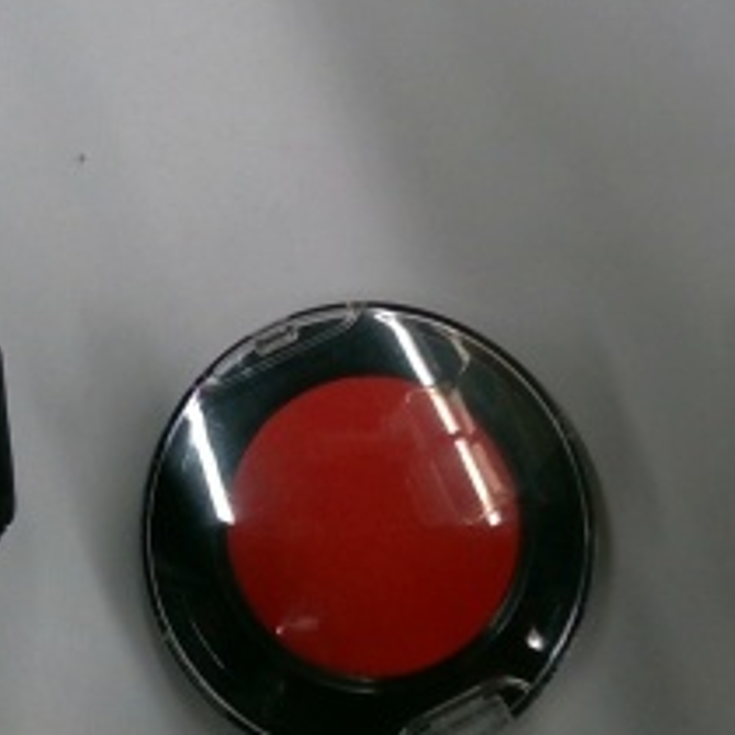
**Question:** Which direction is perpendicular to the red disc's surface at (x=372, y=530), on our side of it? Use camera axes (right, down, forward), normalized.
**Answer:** (0.06, -0.09, -0.99)

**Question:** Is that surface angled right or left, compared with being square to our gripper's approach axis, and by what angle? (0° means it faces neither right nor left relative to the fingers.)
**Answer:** left by 2°

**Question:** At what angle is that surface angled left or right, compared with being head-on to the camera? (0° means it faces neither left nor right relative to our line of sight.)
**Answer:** right by 4°

